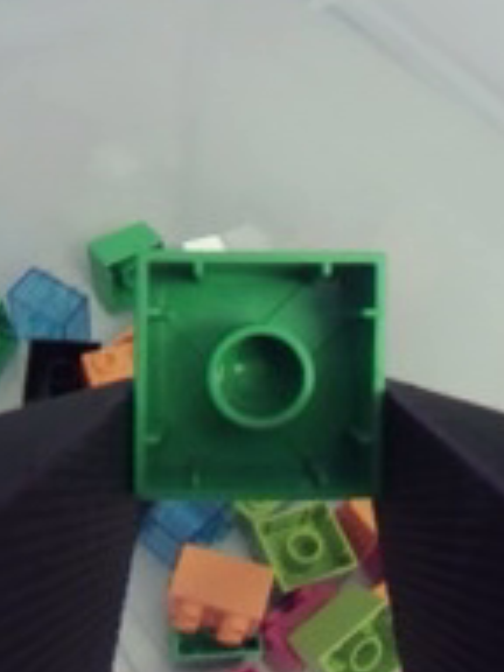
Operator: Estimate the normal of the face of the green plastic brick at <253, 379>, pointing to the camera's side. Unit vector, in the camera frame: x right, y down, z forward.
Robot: [0.04, -0.10, -0.99]
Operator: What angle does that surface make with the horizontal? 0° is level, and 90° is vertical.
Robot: 29 degrees.
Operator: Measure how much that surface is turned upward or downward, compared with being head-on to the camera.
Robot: 3 degrees up.
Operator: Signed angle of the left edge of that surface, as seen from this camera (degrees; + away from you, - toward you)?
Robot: -2
